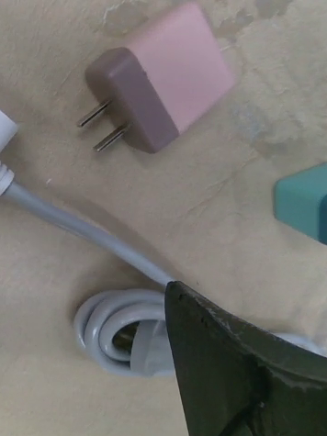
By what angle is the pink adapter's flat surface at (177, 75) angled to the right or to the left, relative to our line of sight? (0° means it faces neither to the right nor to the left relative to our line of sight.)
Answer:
right by 30 deg
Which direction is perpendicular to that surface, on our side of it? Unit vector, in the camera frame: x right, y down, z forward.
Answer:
[0.47, 0.28, -0.83]
